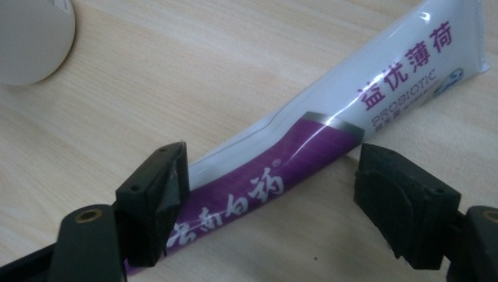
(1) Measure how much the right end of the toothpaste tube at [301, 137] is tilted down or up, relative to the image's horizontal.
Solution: Up by 35 degrees.
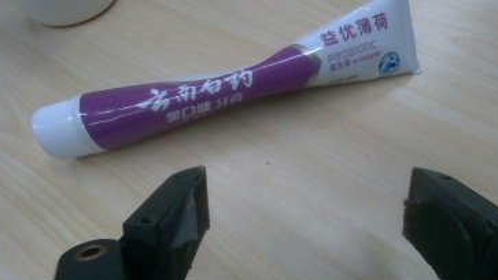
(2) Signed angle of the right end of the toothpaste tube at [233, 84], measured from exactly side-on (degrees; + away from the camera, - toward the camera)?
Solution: 4
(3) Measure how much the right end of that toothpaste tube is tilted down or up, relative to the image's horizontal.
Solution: Up by 16 degrees.
